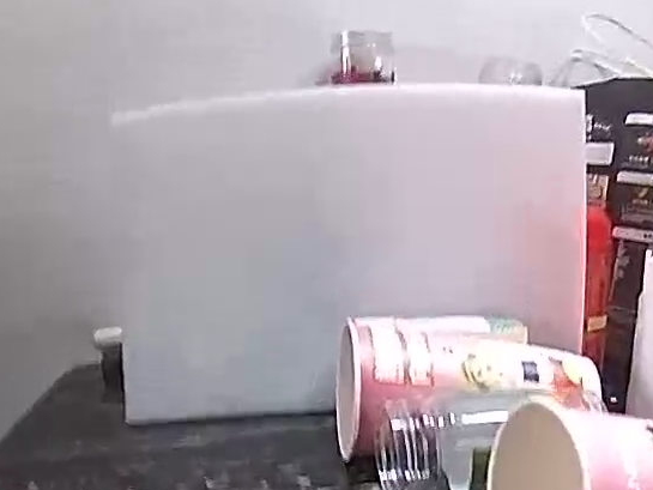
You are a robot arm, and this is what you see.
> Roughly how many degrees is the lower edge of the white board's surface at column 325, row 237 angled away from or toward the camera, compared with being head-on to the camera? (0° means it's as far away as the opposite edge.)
1 degree away.
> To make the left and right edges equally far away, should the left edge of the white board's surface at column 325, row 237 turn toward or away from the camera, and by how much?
Turn it 3 degrees toward the camera.
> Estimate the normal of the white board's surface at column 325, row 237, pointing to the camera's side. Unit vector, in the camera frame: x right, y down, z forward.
x=-0.06, y=0.03, z=-1.00
